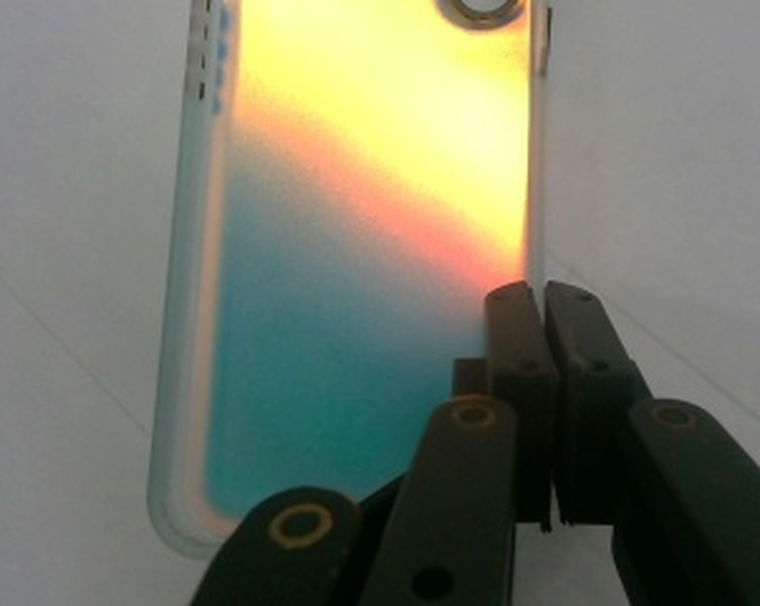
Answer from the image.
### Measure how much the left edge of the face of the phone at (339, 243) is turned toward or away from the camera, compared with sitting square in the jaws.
Away by 7°

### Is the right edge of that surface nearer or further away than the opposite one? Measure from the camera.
Nearer

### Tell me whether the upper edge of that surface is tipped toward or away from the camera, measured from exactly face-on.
Away

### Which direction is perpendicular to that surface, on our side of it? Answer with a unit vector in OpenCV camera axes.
(-0.30, -0.11, -0.95)

